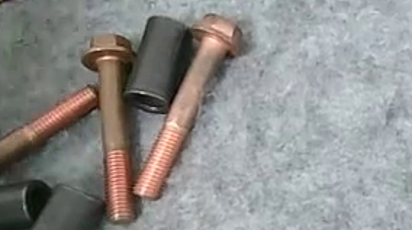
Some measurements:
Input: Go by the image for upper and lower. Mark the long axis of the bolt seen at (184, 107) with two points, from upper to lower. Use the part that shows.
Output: (225, 18) and (143, 197)
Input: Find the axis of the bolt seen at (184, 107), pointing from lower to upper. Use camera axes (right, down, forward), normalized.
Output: (0.40, -0.90, 0.17)
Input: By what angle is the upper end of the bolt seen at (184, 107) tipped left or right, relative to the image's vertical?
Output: right by 25°
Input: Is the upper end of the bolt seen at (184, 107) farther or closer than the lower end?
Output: farther
